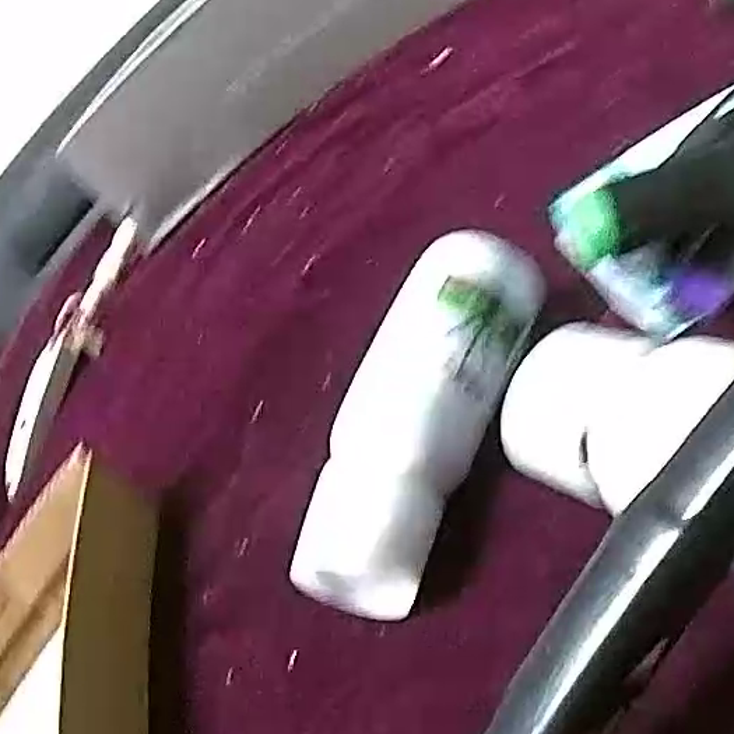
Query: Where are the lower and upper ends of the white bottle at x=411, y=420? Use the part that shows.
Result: x=350, y=612 and x=494, y=237
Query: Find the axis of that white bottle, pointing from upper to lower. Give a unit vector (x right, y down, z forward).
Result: (-0.37, 0.89, -0.27)
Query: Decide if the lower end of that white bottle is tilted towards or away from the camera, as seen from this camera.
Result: towards
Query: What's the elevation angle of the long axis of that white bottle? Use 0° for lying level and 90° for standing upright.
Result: 9 degrees
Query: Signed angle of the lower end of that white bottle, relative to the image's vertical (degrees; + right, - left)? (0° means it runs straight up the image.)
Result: -21
